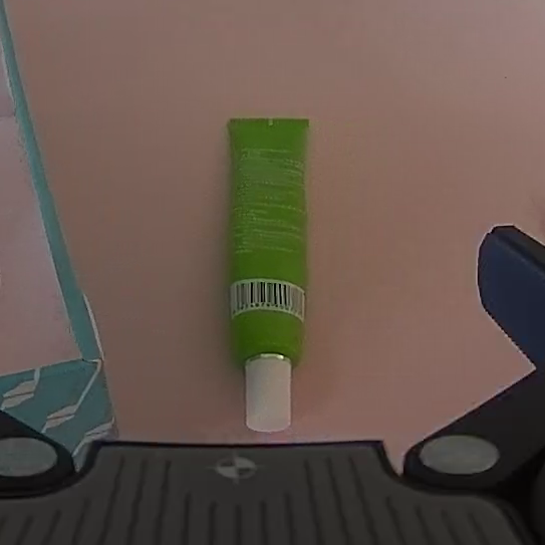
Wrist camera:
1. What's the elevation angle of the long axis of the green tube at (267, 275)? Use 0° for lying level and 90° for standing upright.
4°
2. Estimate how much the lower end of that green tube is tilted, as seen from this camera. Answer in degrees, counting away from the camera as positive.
-37
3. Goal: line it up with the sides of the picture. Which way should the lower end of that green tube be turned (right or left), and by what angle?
Turn it 2° left
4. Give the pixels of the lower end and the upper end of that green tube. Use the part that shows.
(270, 431) and (262, 118)
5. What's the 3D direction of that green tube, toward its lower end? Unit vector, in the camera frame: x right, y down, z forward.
x=0.03, y=0.82, z=-0.58
